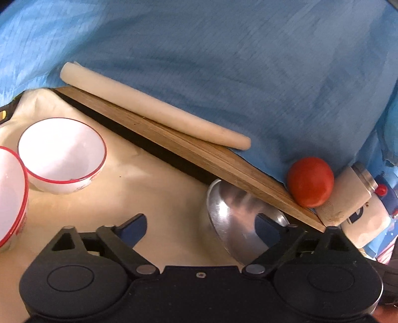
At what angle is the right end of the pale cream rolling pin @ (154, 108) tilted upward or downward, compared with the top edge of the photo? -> 22° down.
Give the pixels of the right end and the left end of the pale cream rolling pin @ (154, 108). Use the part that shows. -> (247, 151) and (59, 73)
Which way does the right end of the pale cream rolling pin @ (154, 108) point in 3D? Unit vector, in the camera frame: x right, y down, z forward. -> x=0.86, y=0.34, z=0.39
